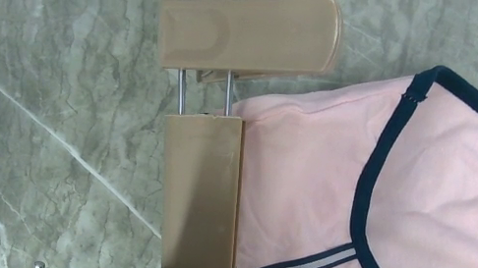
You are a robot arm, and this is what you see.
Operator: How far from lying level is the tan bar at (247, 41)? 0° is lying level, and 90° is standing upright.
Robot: 3 degrees
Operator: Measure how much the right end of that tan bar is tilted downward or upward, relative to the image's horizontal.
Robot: down by 2 degrees
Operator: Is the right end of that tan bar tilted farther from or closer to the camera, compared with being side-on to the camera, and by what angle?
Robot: closer by 6 degrees
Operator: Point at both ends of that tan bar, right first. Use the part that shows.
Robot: (338, 44) and (158, 38)
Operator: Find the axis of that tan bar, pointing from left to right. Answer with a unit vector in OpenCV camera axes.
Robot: [0.99, 0.07, -0.11]
